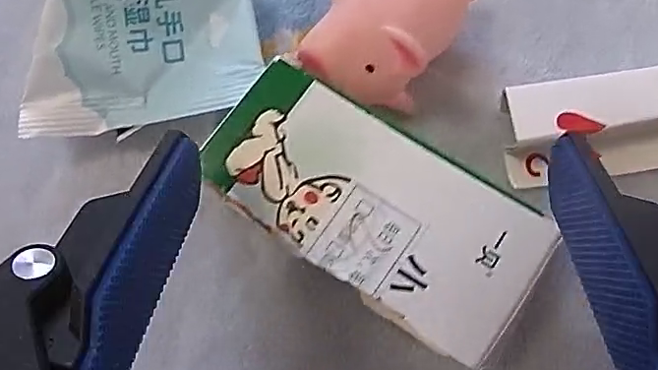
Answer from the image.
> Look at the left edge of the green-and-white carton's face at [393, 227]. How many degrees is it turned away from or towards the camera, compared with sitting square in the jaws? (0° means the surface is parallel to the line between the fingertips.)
Away from the camera by 6°.
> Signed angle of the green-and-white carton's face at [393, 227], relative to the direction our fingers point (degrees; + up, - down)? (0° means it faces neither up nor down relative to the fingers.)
44
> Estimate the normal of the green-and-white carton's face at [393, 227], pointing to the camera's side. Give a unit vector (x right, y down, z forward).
(-0.16, -0.19, -0.97)
